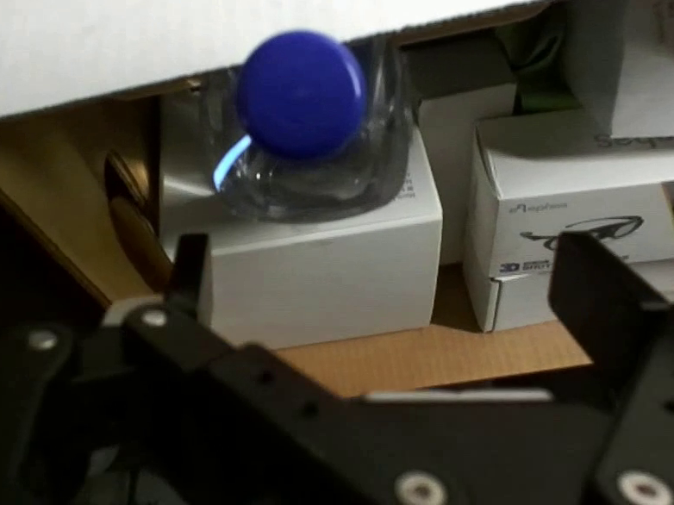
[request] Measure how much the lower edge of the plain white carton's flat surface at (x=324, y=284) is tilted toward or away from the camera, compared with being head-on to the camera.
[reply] 64 deg away from the camera.
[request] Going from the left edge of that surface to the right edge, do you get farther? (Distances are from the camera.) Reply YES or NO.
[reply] YES
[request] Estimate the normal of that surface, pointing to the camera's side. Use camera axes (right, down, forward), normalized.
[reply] [0.15, 0.87, -0.47]
